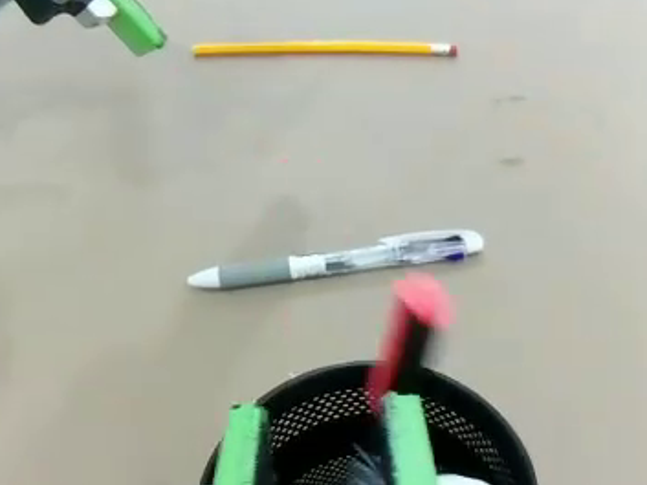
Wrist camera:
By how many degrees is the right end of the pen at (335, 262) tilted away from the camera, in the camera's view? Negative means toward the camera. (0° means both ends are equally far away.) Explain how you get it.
Ends: right (482, 239); left (188, 286)
Axis, left to right (right, down, forward): [0.99, -0.16, 0.01]
Result: 1
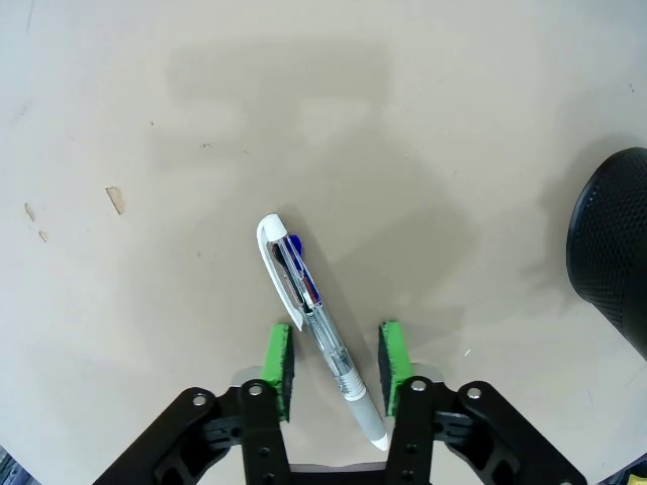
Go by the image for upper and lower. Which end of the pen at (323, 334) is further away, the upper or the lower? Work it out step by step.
Ends: lower (387, 449); upper (262, 218)
Axis, upper to lower (right, down, forward): [0.41, 0.86, 0.31]
Result: Lower
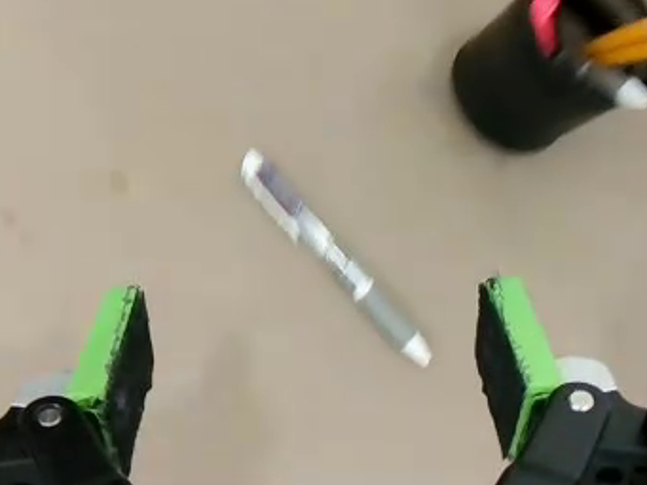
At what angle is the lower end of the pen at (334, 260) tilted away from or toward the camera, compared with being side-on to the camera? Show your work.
Ends: lower (428, 362); upper (242, 156)
Axis, upper to lower (right, down, forward): [0.67, 0.74, 0.04]
Result: Away by 4°
